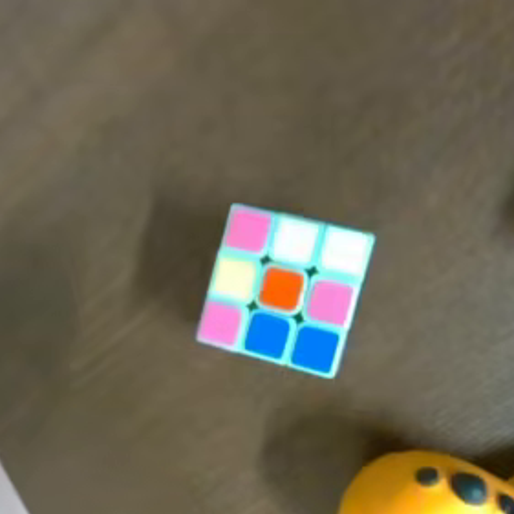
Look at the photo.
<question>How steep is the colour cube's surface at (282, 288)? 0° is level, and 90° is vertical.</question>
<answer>1 degree.</answer>
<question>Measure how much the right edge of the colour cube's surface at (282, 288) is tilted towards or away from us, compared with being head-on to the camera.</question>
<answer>6 degrees towards.</answer>
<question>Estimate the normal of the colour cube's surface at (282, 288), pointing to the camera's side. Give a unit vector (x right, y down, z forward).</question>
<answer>(-0.14, -0.09, -0.99)</answer>
